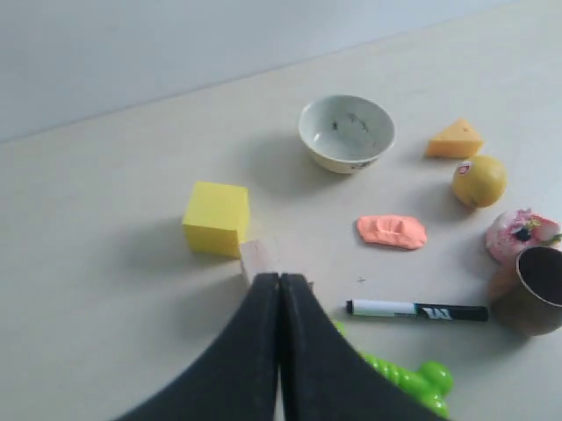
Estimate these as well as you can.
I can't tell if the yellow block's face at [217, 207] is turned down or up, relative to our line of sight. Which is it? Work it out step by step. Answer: Normal (right, down, forward): (0.02, -0.57, -0.82)
Result: Up.
